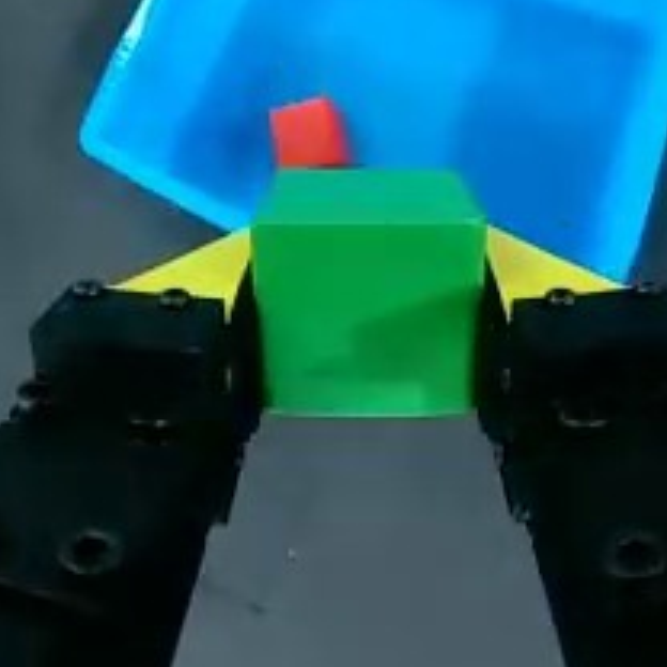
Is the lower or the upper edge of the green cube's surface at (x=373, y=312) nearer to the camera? the upper edge
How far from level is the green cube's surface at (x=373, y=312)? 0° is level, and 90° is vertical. 27 degrees
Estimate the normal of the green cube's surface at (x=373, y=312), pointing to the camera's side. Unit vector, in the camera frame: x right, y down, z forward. (-0.04, 0.47, -0.88)
